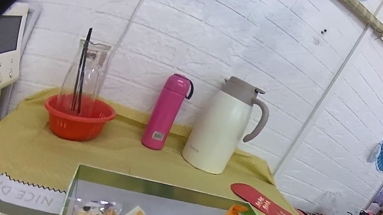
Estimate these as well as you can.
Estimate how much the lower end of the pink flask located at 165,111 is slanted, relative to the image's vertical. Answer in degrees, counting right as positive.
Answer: -27
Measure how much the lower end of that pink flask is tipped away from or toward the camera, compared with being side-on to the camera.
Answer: 6° away from the camera
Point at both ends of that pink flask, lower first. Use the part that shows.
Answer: 148,148 and 184,76
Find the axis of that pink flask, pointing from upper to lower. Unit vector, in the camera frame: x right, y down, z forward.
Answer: [-0.46, 0.89, 0.04]
